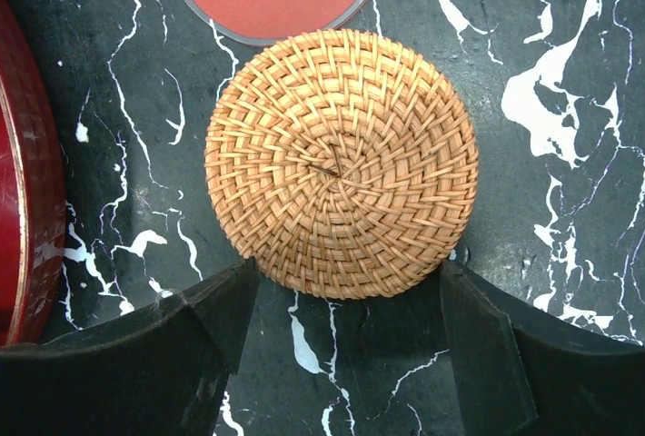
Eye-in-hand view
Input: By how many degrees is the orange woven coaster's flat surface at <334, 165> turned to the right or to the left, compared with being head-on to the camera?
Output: To the left by 11 degrees
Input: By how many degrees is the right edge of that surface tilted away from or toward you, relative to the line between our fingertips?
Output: Toward me by 7 degrees
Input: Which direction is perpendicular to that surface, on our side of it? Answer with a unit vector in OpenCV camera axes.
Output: [-0.22, 0.15, -0.97]
